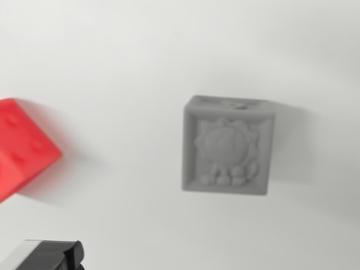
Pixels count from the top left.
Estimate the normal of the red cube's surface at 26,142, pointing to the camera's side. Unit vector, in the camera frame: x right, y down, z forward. x=0.77, y=-0.59, z=-0.25
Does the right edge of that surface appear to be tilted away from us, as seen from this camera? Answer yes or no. Yes
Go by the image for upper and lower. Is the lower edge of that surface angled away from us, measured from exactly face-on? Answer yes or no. No
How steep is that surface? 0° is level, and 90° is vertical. 90 degrees
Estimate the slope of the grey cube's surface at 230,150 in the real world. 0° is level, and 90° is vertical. 3 degrees
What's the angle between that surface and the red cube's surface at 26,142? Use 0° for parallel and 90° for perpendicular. 88 degrees
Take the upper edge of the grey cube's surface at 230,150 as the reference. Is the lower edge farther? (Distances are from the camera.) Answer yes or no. Yes
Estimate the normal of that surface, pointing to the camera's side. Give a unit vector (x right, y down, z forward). x=-0.13, y=0.19, z=-0.97
